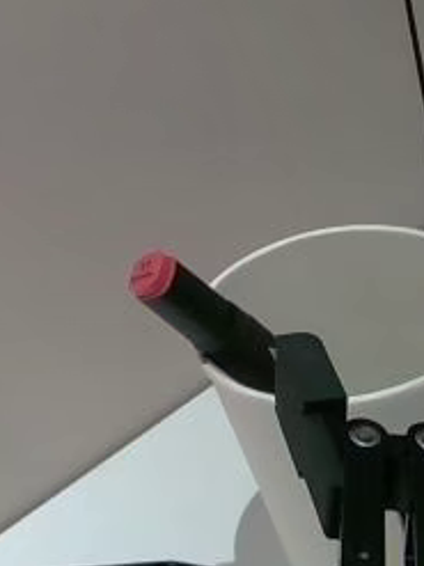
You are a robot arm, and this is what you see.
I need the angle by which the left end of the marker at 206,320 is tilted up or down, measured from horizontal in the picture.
39° up
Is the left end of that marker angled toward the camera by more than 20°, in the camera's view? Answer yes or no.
Yes
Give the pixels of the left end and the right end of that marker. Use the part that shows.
136,263 and 279,380
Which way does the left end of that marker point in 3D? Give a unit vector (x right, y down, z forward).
x=-0.67, y=-0.55, z=-0.51
